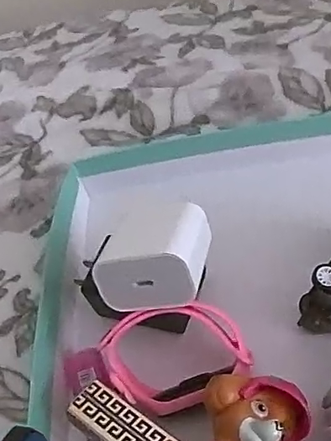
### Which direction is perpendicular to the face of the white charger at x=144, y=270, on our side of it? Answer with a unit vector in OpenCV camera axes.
[-0.26, 0.47, -0.84]

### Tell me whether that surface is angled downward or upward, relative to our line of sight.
Down.

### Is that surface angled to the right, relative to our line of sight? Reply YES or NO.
NO

